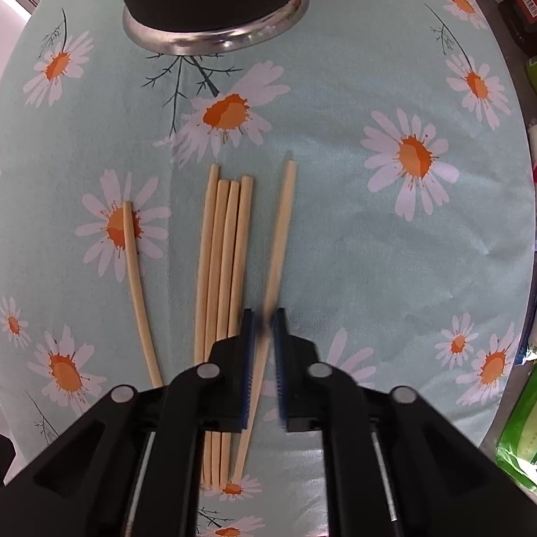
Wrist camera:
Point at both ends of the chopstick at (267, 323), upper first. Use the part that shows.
(292, 160) and (237, 482)

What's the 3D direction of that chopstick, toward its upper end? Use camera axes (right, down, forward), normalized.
x=0.15, y=-0.98, z=-0.12

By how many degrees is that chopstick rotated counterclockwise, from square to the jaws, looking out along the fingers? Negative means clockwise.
-9

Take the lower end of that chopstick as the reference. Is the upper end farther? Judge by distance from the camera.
No

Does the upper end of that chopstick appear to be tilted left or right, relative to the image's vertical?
Right

